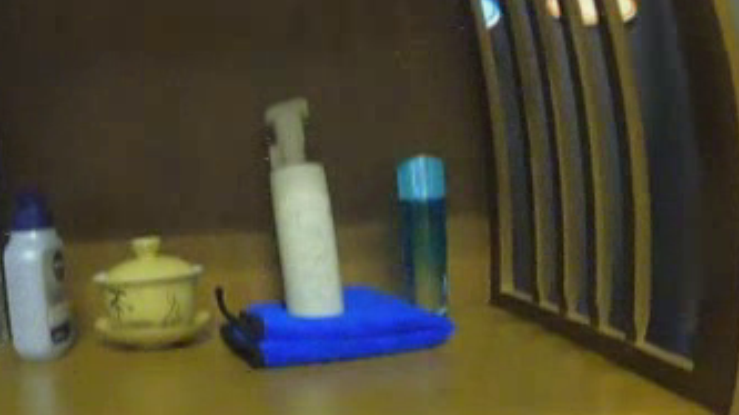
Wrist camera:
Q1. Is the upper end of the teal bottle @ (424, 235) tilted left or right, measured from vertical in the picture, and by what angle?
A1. left by 2 degrees

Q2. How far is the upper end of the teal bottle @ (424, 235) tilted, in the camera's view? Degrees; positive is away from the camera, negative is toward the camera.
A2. -13

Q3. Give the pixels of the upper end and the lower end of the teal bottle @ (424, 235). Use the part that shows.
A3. (419, 154) and (425, 316)

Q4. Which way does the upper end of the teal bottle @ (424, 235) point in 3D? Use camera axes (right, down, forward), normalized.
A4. (-0.05, -0.98, -0.18)

